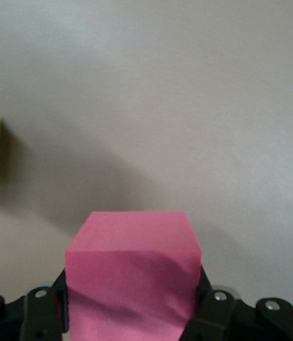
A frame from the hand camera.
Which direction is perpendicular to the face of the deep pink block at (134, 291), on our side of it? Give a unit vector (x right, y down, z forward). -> [0.00, 0.14, -0.99]
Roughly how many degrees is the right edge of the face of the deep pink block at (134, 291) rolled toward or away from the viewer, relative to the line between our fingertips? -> Away from the viewer by 1 deg
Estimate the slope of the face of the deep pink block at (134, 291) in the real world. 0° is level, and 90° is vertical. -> 4 deg
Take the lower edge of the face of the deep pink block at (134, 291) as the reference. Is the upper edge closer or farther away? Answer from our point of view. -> Closer
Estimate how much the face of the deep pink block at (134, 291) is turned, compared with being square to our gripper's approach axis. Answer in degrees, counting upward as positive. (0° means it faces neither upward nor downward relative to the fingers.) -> -4
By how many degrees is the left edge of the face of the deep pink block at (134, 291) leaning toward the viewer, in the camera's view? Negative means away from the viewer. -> -3
